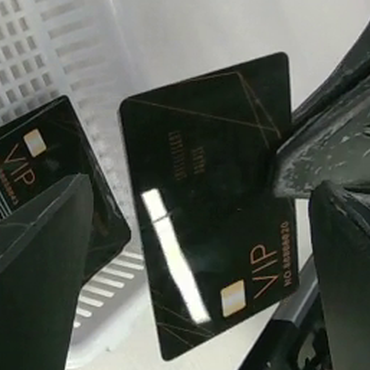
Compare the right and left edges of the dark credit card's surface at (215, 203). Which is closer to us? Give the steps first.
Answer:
Normal (right, down, forward): (0.46, 0.33, -0.82)
Result: left
